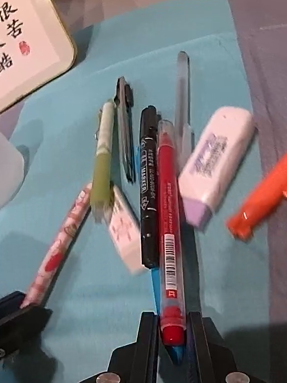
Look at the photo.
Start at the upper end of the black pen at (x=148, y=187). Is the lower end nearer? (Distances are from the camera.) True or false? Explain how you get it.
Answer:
Ends: lower (x=149, y=268); upper (x=148, y=105)
Axis, upper to lower (right, down, forward): x=0.00, y=0.76, z=-0.65
Result: true
